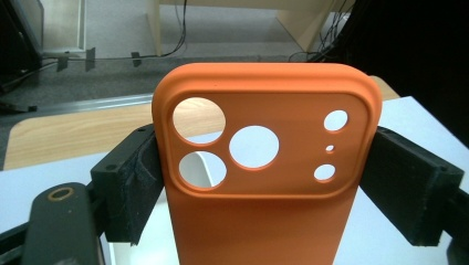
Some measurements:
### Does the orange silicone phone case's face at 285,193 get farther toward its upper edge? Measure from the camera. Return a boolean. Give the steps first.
Normal (right, down, forward): [0.00, 0.41, -0.91]
Result: False

